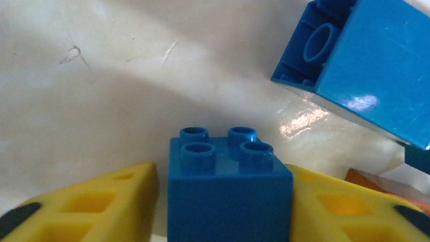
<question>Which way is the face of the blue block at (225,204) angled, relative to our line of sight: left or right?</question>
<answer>Right</answer>
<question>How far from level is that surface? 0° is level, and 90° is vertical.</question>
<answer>1°</answer>
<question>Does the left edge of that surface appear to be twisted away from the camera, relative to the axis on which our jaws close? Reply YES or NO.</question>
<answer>NO</answer>
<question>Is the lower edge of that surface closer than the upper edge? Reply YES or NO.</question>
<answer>NO</answer>
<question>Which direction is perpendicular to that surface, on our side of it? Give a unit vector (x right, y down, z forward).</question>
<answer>[0.15, 0.26, -0.95]</answer>
